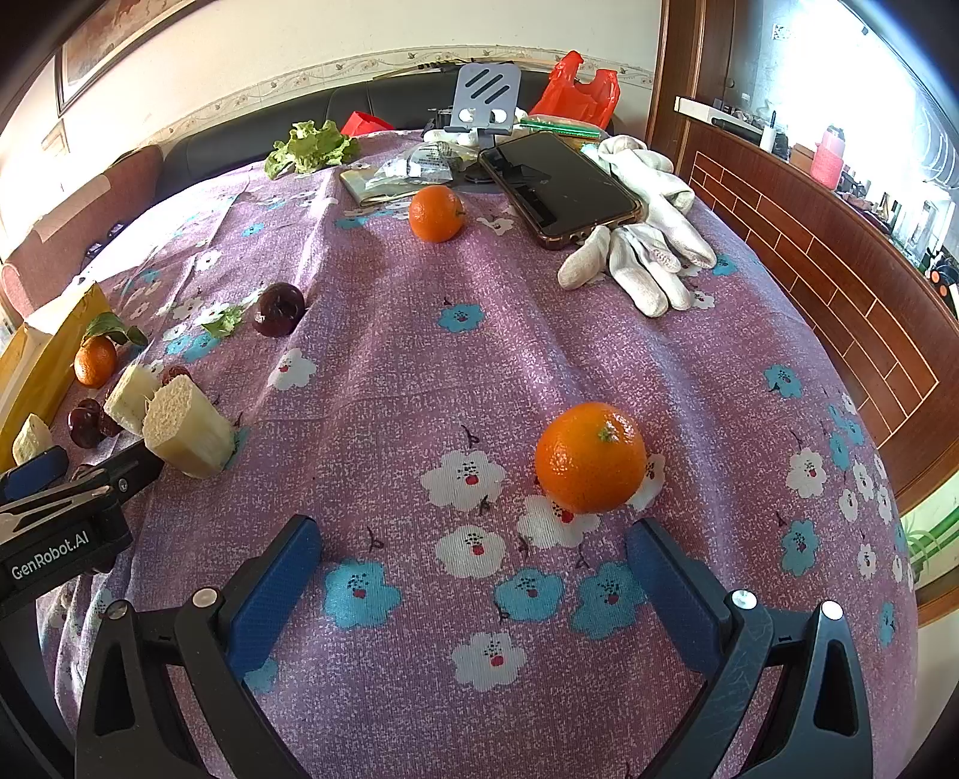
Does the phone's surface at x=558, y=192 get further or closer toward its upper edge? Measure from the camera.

Further

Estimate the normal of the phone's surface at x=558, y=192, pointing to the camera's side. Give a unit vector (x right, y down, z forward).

(-0.33, -0.42, -0.84)

